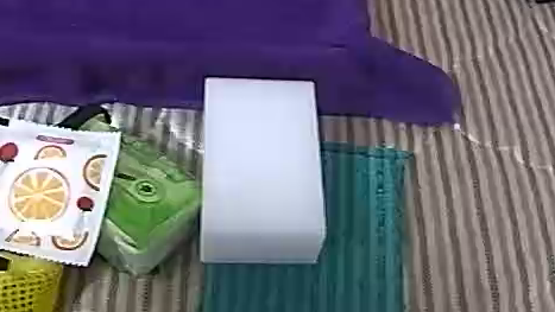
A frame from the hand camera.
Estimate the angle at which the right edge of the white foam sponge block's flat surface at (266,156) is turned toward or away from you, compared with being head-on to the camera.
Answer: 5 deg away from me.
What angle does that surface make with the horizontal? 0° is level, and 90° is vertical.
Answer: 4 deg.
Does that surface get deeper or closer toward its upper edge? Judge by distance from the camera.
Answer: Deeper.
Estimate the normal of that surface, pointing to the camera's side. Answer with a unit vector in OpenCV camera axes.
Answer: x=0.08, y=-0.52, z=-0.85
